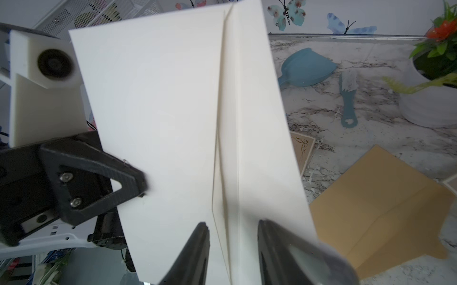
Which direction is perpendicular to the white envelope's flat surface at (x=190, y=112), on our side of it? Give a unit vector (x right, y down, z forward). (-0.31, 0.33, -0.89)
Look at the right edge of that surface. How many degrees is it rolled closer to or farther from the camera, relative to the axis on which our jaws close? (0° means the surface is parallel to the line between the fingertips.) Closer to the camera by 17 deg.
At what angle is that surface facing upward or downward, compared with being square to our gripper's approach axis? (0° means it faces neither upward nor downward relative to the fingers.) Upward by 7 deg.
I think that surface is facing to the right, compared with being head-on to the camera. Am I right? No.
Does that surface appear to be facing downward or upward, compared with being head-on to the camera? Downward.
